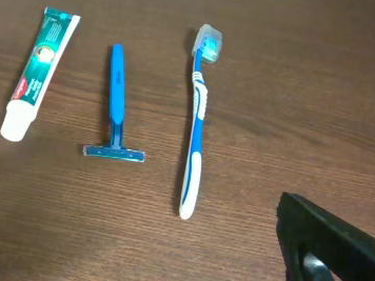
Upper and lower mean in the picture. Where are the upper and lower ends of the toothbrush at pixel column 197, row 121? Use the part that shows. column 206, row 24 and column 187, row 220
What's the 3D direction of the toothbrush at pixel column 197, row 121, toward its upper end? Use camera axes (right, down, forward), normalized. (0.10, -0.82, 0.56)
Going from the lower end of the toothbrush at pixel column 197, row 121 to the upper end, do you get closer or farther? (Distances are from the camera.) farther
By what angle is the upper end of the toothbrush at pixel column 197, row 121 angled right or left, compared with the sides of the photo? right by 5°
